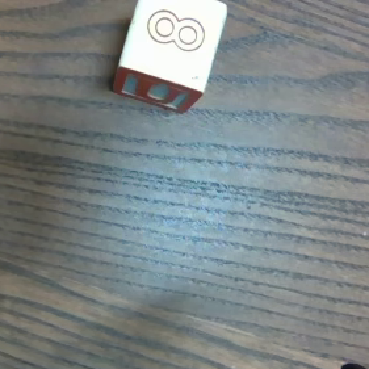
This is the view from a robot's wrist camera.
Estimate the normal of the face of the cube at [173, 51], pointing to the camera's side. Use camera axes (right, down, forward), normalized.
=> [0.22, -0.03, -0.98]
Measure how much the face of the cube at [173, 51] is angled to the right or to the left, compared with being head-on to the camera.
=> right by 11°
